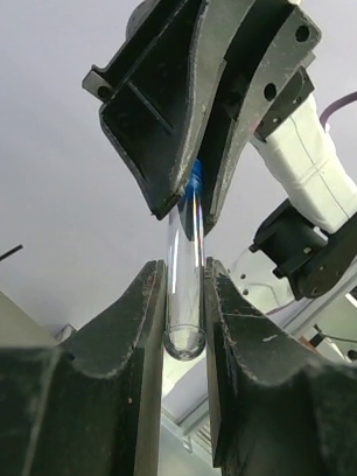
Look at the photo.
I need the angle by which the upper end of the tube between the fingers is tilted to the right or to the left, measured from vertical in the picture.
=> To the right by 3°
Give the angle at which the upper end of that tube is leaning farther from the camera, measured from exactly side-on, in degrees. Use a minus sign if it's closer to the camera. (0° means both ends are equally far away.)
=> 51
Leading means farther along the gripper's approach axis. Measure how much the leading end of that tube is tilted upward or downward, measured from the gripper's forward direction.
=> Downward by 14°
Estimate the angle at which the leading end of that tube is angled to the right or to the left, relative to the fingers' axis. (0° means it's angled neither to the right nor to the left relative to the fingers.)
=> To the right by 2°
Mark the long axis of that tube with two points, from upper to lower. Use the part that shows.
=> (191, 161) and (181, 360)
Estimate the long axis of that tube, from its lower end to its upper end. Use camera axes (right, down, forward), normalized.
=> (0.05, -0.63, 0.77)
